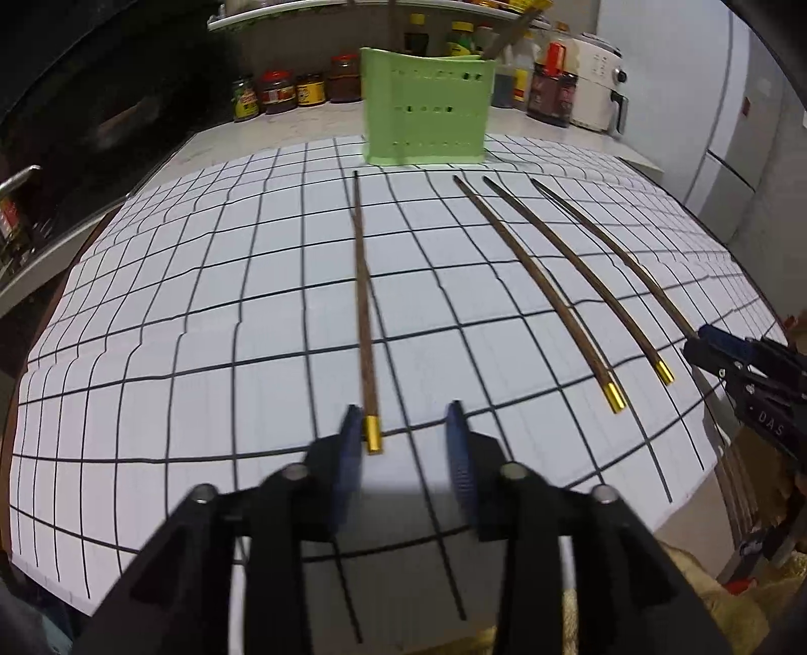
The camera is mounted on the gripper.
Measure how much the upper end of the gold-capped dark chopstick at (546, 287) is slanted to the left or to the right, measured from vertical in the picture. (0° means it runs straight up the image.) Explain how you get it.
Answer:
Ends: upper (453, 176); lower (621, 410)
Result: 36 degrees to the left
